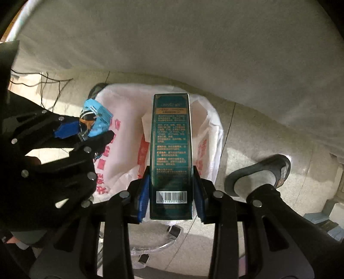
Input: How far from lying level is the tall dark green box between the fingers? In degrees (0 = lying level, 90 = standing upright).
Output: 20 deg.
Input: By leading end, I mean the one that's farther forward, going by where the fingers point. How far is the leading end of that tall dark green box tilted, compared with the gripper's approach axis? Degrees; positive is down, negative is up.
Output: -56
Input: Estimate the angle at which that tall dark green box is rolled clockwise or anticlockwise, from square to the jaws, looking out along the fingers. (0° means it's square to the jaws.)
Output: Clockwise by 1 deg.
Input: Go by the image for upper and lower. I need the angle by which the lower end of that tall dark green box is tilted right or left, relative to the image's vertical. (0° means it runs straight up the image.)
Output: Left by 1 deg.
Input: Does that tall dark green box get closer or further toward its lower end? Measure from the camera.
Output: Closer.
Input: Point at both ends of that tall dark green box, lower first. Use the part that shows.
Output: <170, 220> and <172, 93>
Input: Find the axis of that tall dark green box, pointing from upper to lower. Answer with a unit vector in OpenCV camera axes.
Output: (-0.01, 0.95, -0.32)
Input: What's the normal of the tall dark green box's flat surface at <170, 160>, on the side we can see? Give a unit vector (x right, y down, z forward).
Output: (0.01, -0.31, -0.95)
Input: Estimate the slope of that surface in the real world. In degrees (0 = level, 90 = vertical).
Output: 21 deg.
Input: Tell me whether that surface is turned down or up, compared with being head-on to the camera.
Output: Up.
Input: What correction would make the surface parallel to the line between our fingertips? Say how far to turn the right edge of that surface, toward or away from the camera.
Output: 0 deg.
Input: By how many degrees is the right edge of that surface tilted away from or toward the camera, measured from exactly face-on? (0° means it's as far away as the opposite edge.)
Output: 0 deg.
